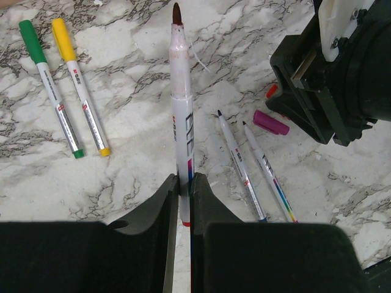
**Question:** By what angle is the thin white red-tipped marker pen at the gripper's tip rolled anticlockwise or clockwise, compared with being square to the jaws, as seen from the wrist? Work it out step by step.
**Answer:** Ends: upper column 178, row 3; lower column 187, row 226
Axis, lower to upper (right, down, forward): x=-0.01, y=-0.82, z=-0.57
Fingers: x=0.00, y=-0.76, z=0.65
Result: 0 deg.

